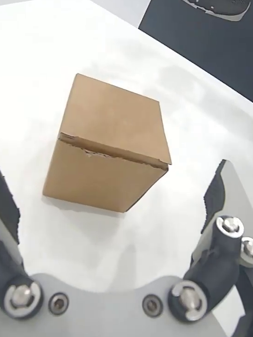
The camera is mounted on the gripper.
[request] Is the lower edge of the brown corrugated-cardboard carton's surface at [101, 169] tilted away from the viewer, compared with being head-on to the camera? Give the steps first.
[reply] Normal (right, down, forward): (0.00, 0.80, -0.60)
Result: yes
